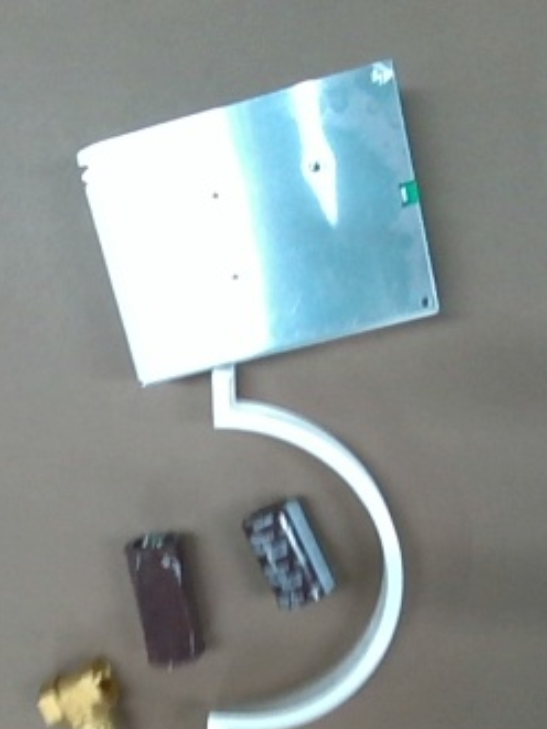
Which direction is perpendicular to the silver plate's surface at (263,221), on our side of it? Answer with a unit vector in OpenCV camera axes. [-0.06, 0.09, -0.99]
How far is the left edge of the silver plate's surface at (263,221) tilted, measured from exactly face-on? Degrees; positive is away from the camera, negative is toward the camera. 4
